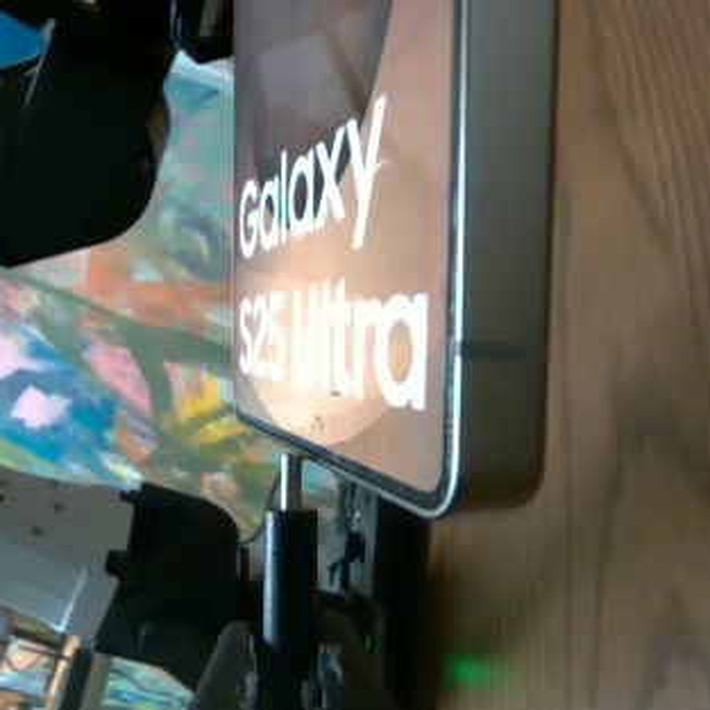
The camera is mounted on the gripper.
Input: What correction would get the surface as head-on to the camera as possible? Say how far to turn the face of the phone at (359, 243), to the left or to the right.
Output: turn it 69° right
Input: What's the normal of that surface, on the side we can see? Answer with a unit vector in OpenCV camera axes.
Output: x=-0.93, y=-0.01, z=-0.35
